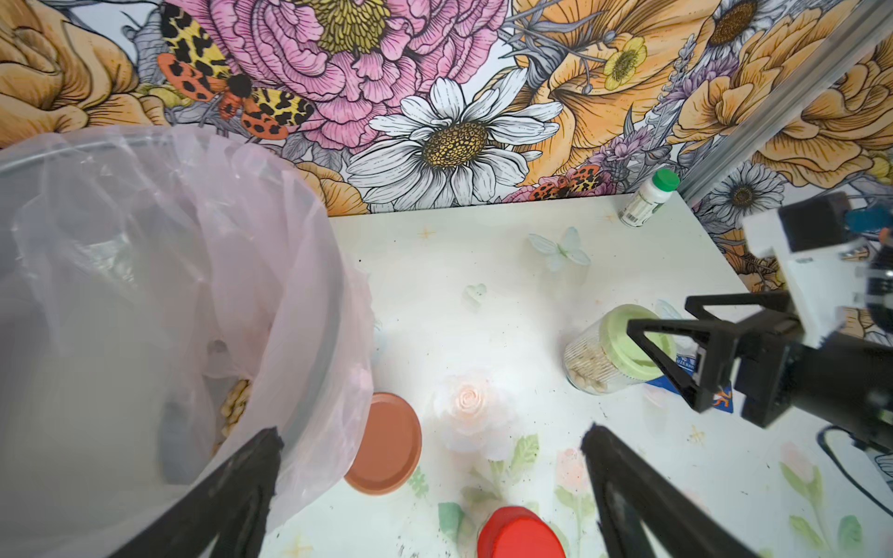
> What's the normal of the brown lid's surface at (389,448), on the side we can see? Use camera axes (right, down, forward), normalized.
x=0.26, y=-0.48, z=-0.84
